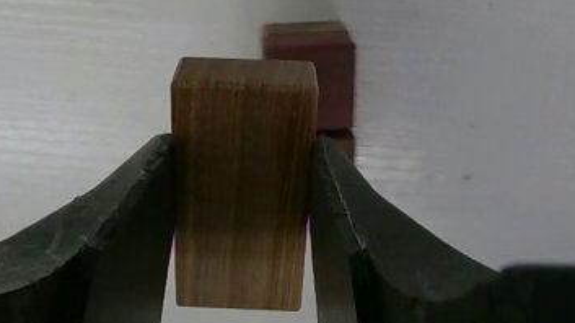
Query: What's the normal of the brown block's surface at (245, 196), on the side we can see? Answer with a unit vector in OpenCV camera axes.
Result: [0.02, 0.47, -0.88]
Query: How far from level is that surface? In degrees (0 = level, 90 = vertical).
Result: 5 degrees
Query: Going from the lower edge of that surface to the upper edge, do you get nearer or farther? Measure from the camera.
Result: nearer
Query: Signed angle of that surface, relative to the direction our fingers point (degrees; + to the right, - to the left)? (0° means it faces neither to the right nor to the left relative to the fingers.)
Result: 0
